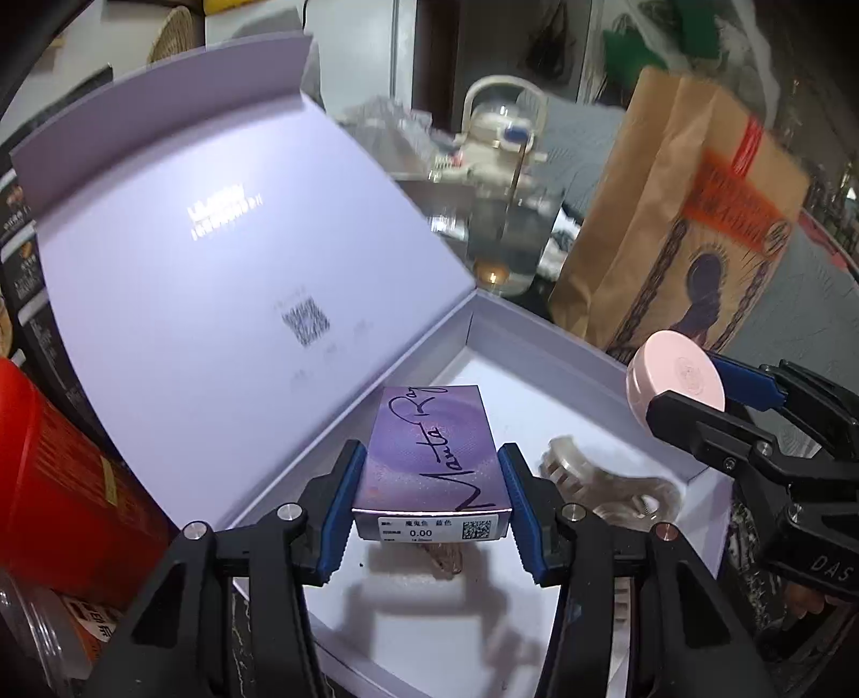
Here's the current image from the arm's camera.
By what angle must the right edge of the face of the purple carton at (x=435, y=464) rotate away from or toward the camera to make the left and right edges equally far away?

turn it 1° away from the camera

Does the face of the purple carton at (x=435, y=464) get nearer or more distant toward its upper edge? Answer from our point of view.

more distant

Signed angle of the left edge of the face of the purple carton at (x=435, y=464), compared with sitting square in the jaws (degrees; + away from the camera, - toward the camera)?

2

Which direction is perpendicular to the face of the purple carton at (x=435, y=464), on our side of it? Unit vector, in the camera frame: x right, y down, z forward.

(-0.02, -0.93, -0.36)

